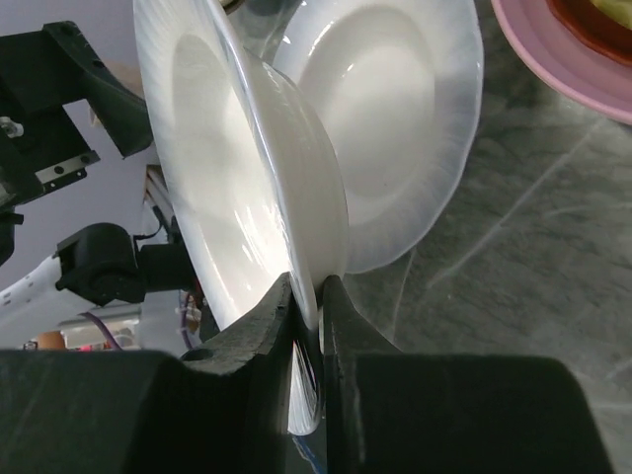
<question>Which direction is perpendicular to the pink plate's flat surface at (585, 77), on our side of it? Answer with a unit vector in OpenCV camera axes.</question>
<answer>[-0.39, -0.43, -0.81]</answer>
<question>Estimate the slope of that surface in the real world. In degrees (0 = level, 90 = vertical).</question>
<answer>38 degrees</answer>
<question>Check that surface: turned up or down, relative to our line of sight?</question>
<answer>up</answer>
